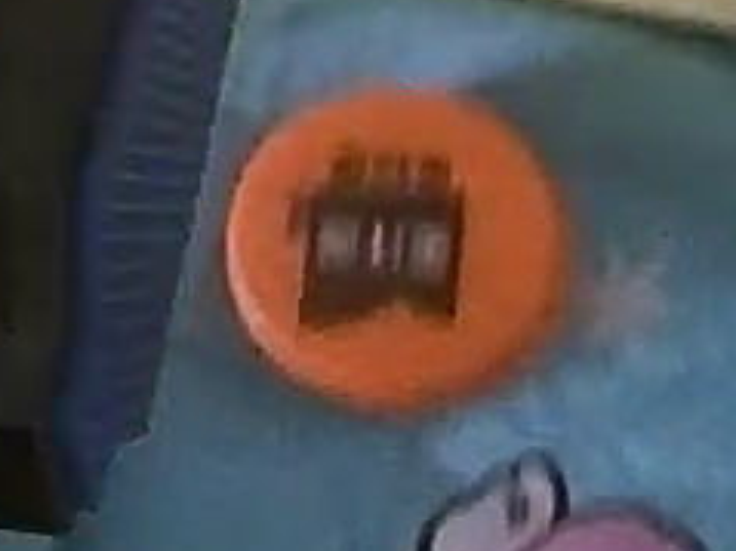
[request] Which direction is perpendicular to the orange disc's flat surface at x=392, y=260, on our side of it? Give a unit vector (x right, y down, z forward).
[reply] (-0.21, -0.15, -0.97)
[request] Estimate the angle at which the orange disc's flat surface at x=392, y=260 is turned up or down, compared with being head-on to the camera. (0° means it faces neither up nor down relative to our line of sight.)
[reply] up by 9°
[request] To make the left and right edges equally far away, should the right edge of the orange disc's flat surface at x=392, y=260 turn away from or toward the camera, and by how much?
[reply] turn it away from the camera by 11°
